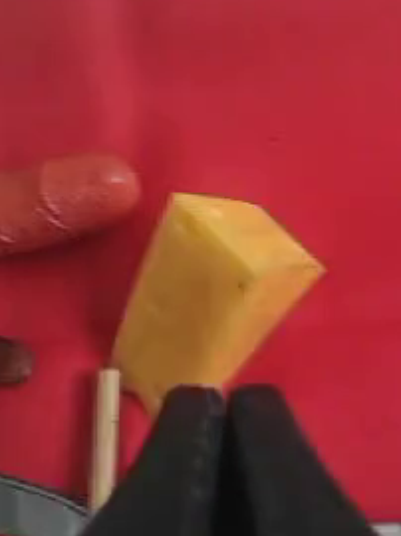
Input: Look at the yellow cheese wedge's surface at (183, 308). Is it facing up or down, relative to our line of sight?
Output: down
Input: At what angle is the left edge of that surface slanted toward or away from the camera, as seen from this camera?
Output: 44° away
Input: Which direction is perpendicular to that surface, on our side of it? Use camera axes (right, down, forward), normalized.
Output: [-0.66, 0.23, -0.71]
